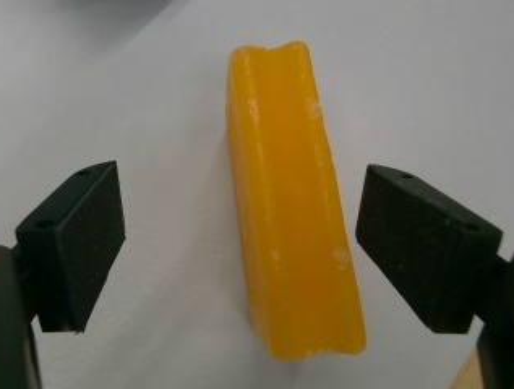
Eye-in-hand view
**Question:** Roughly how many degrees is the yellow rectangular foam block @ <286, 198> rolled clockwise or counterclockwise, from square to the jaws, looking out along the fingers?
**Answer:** Counterclockwise by 7°.

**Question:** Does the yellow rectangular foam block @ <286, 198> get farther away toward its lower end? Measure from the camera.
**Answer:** No.

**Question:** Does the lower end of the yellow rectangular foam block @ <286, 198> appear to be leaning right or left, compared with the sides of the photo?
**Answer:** Right.

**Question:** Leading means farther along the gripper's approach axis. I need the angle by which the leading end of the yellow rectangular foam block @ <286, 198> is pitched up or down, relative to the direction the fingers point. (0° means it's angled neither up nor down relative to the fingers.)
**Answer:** Up by 61°.

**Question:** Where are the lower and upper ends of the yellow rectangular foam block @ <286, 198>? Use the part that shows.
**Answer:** <311, 358> and <262, 43>

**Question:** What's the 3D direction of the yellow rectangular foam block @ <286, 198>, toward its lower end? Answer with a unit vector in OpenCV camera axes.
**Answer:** [0.13, 0.97, -0.19]

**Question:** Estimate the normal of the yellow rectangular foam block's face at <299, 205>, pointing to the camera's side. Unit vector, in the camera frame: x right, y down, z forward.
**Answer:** [0.05, -0.20, -0.98]

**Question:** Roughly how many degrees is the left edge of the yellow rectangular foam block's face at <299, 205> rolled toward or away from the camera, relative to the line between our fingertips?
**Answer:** Away from the camera by 4°.

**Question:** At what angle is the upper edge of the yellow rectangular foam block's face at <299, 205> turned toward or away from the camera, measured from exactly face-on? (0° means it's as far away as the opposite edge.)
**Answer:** Away from the camera by 10°.

